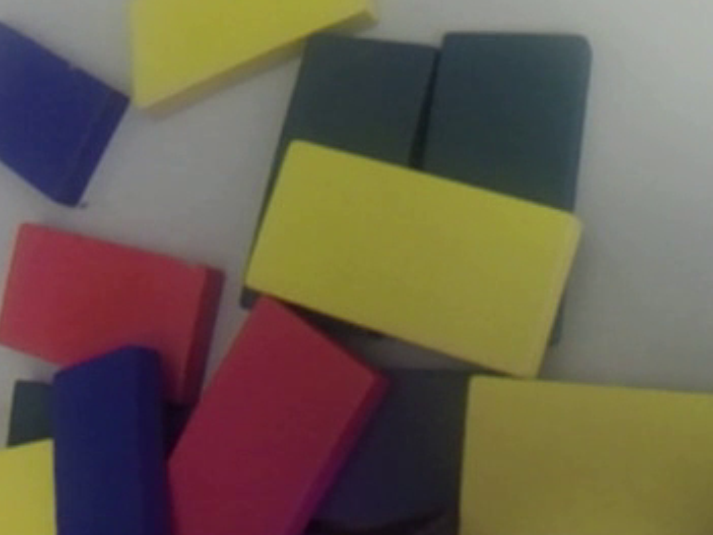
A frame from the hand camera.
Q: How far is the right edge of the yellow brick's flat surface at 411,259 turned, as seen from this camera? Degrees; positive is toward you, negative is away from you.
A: 19
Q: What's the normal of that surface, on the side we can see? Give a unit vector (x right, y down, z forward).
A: (-0.38, -0.15, -0.91)
